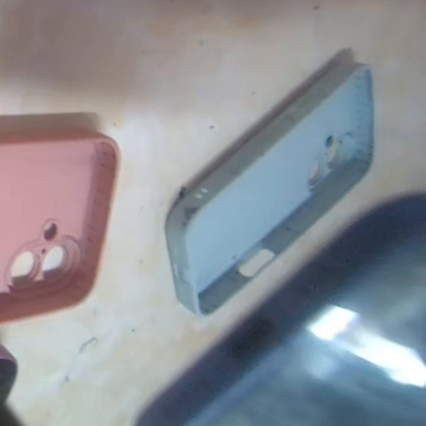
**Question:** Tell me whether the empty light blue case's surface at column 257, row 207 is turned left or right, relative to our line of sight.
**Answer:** right

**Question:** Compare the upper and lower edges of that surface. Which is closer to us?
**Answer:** upper

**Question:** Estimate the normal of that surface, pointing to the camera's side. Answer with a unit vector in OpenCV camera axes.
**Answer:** [0.83, 0.38, -0.41]

